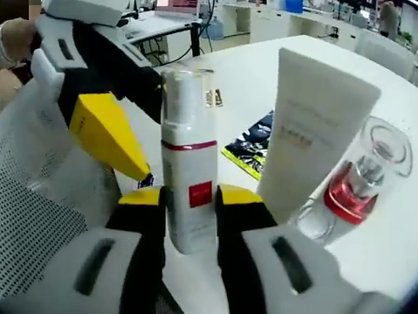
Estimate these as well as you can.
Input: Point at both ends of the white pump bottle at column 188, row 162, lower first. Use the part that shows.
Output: column 194, row 253 and column 184, row 69
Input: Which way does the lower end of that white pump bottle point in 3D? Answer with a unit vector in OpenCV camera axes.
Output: x=0.02, y=0.95, z=0.32
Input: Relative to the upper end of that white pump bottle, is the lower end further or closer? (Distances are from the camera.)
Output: Further.
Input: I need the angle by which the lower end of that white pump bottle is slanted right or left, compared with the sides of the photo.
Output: Right by 3 degrees.
